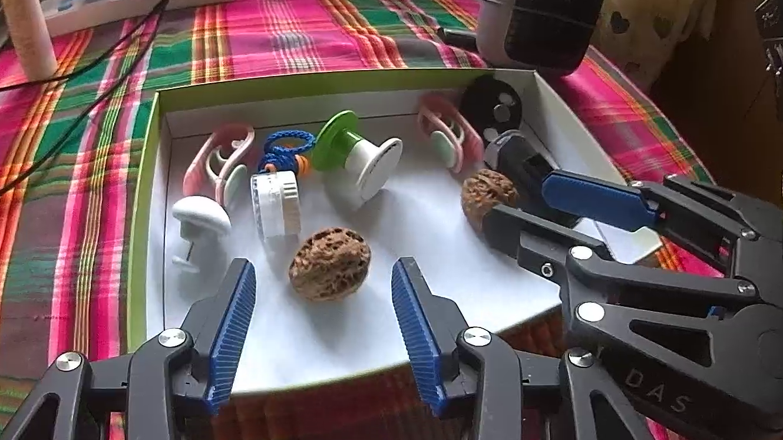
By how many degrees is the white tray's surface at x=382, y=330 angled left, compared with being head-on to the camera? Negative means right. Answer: -13
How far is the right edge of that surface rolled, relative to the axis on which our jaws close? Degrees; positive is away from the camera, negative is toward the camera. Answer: 3
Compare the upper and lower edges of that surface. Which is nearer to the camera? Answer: The lower edge.
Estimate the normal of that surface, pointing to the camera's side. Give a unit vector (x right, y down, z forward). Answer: x=0.22, y=-0.54, z=-0.81
